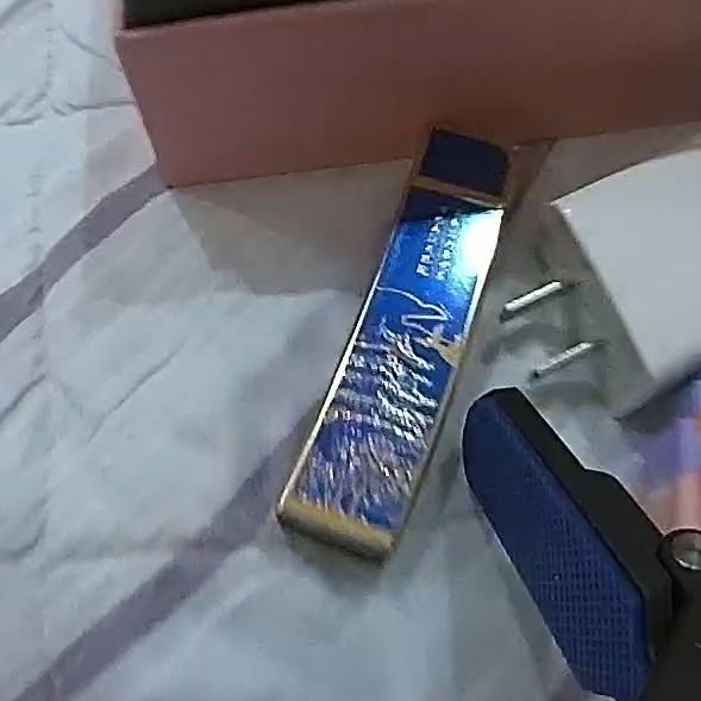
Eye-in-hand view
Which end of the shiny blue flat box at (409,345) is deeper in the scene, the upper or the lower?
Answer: The upper end
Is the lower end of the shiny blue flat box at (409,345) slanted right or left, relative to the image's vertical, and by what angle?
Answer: Left by 19 degrees
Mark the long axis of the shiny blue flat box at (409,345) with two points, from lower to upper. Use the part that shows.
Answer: (332,546) and (470,137)
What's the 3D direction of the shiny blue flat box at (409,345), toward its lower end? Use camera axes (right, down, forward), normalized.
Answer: [-0.33, 0.89, -0.33]
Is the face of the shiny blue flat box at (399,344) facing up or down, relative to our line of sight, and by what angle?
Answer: Up by 20 degrees
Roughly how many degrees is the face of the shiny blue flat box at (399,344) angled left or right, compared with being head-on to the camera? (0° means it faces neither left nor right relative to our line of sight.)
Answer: Right by 7 degrees
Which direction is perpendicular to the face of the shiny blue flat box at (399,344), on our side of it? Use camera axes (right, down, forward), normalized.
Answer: [0.05, -0.33, -0.94]
